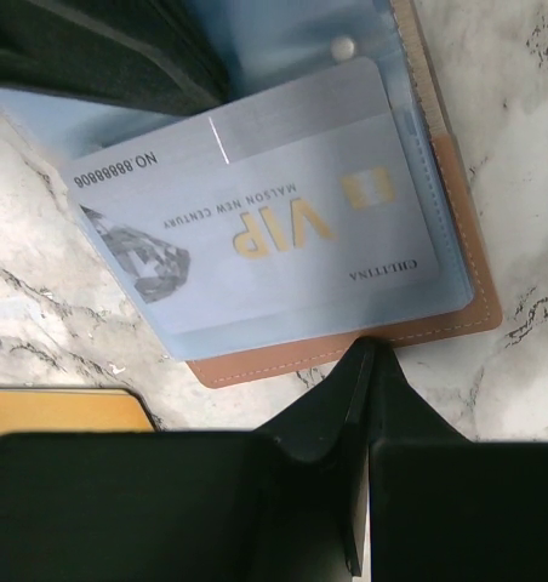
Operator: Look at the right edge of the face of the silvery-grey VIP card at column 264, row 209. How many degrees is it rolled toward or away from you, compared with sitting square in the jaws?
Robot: Toward by 5 degrees
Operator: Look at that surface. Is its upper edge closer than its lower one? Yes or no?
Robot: Yes
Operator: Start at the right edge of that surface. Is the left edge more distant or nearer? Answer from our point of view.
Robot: More distant
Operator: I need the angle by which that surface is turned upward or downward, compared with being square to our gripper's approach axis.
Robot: Up by 18 degrees
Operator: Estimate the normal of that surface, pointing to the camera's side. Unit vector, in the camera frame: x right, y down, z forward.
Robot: x=-0.29, y=0.53, z=-0.80
